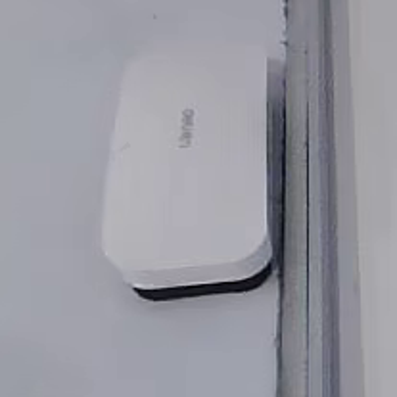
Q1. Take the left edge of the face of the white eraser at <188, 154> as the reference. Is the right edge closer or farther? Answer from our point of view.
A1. Closer.

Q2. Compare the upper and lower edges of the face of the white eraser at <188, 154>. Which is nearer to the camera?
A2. The lower edge.

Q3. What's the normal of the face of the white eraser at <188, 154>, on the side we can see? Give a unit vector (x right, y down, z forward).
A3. [-0.25, -0.70, -0.67]

